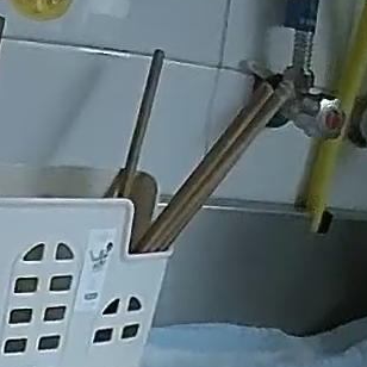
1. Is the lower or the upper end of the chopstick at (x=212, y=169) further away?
The lower end.
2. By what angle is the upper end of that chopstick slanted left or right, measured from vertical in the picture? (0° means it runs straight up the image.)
Right by 38 degrees.
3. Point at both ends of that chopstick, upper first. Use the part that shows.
(x=279, y=83) and (x=143, y=255)
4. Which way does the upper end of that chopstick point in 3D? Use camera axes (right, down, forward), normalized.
x=0.55, y=-0.71, z=-0.44
